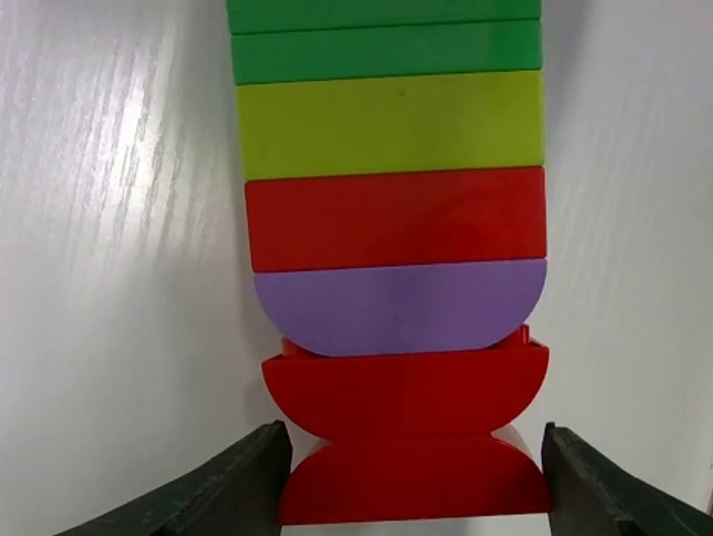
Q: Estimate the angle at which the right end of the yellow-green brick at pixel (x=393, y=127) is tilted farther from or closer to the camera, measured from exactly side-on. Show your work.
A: Ends: right (x=543, y=123); left (x=238, y=132)
Axis, left to right (right, down, forward): (0.99, -0.05, -0.11)
Result: Closer to the camera by 3°.
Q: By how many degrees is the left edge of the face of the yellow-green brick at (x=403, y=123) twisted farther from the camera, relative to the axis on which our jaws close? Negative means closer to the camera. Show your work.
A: Normal (right, down, forward): (-0.11, 0.01, -0.99)
Line between the fingertips: (0.99, -0.02, -0.14)
Result: -2
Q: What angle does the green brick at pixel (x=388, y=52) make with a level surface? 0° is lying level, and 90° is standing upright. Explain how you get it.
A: Ends: left (x=232, y=59); right (x=541, y=47)
Axis, right to left (right, down, forward): (-0.99, 0.06, 0.11)
Up: (0.26, -0.04, -0.96)
Result: 22°.
